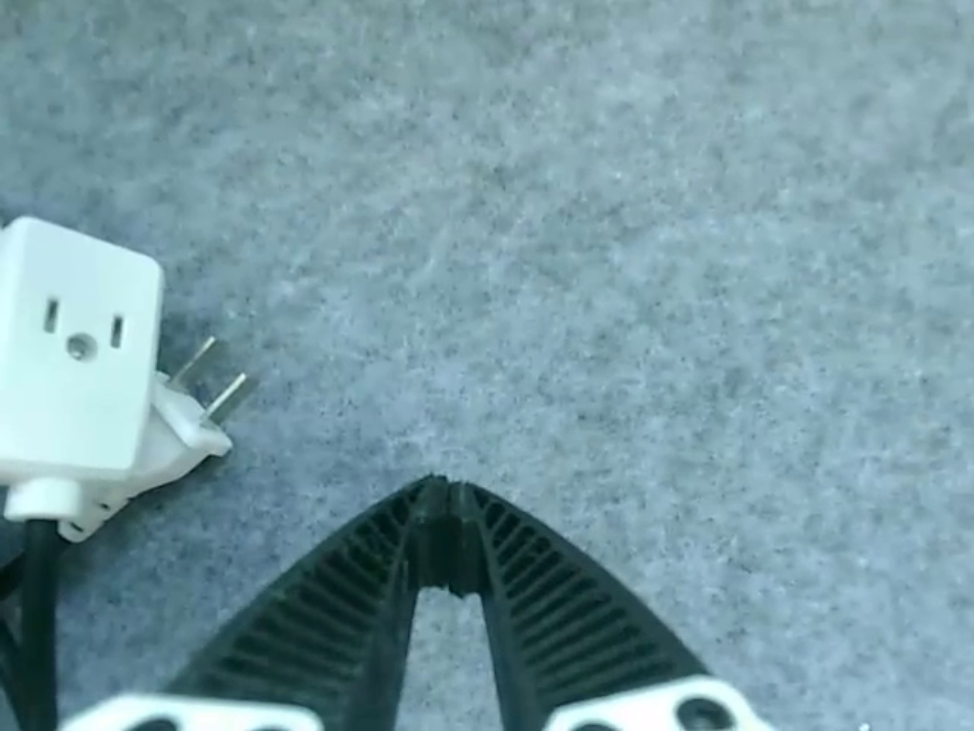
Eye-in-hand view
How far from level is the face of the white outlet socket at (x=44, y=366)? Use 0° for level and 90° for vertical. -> 48 deg
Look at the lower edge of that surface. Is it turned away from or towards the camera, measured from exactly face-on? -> Towards
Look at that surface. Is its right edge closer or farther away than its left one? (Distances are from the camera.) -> Farther away
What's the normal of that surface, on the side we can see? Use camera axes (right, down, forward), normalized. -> x=0.73, y=-0.18, z=-0.67
